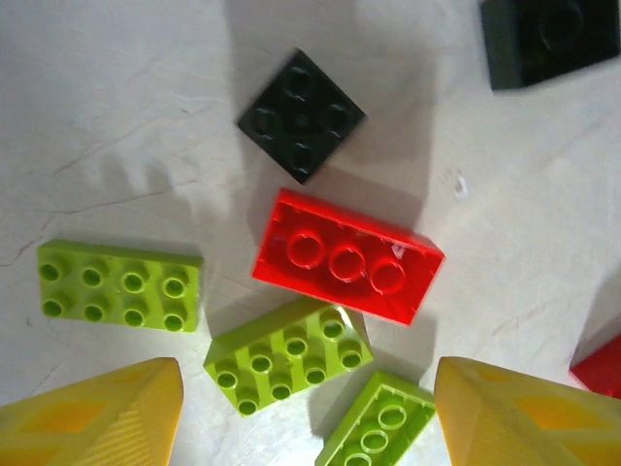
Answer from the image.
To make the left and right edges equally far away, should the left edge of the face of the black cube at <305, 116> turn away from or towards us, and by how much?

Turn it away from us by 5 degrees

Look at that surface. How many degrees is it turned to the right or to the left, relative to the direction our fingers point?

Right by 4 degrees

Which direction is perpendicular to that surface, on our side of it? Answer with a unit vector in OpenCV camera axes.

[0.09, 0.35, -0.93]

